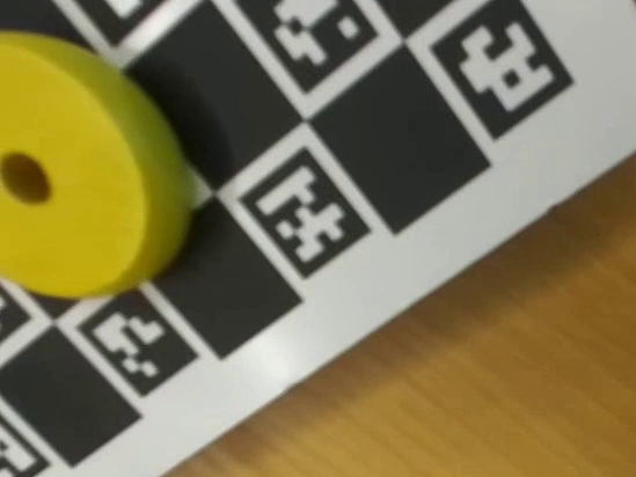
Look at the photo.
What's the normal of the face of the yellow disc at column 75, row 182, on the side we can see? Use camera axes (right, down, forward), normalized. [-0.49, 0.18, -0.85]
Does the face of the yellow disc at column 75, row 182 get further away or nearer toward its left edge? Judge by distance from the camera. Further away.
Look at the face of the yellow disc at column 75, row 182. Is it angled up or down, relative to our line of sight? Down.
